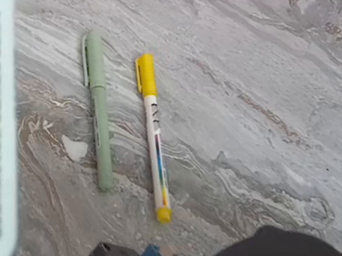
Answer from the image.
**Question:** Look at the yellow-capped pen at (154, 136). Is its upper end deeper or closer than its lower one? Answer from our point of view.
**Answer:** deeper

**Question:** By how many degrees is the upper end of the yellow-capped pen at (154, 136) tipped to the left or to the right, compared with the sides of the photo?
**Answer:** 7 degrees left

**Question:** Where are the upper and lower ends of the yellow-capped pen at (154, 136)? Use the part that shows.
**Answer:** (144, 54) and (164, 223)

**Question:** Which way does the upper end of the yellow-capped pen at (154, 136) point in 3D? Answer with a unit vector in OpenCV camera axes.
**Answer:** (-0.10, -0.83, 0.55)

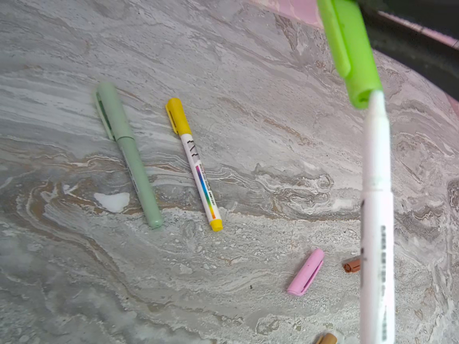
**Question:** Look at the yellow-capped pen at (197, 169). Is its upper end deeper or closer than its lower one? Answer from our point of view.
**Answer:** deeper

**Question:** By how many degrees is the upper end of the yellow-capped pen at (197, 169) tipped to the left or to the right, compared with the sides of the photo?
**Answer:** 20 degrees left

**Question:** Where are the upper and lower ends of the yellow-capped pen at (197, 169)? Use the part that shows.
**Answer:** (171, 98) and (219, 230)

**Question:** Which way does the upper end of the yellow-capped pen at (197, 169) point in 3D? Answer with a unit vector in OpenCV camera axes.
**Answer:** (-0.27, -0.80, 0.53)

